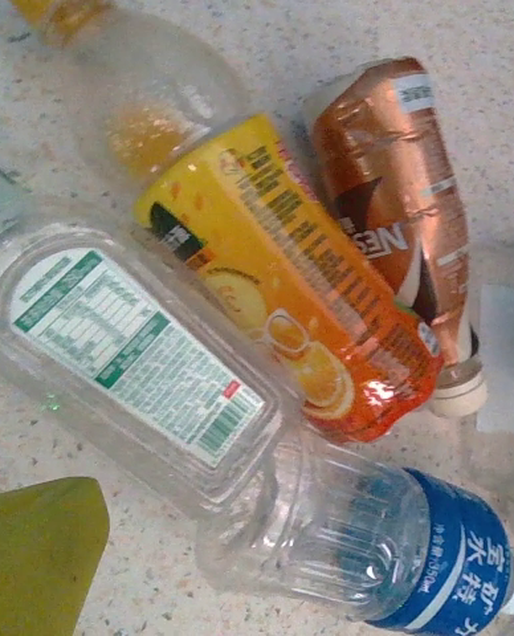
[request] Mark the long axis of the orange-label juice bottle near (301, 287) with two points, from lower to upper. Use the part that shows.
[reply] (408, 414) and (187, 152)
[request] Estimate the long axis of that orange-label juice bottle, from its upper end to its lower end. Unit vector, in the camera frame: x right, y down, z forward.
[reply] x=0.65, y=0.75, z=0.13
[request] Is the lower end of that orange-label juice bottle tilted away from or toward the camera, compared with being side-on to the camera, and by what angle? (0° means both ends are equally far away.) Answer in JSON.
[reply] {"direction": "away", "degrees": 9}
